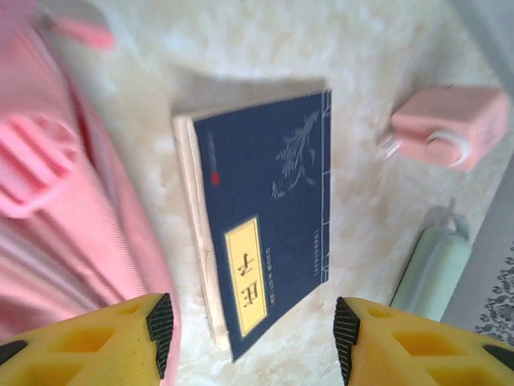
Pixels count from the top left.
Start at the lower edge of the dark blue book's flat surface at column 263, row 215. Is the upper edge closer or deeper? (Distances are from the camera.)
Closer
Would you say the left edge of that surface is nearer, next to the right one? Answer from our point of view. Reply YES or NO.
YES
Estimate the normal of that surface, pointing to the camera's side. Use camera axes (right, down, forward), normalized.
(0.68, 0.24, -0.69)
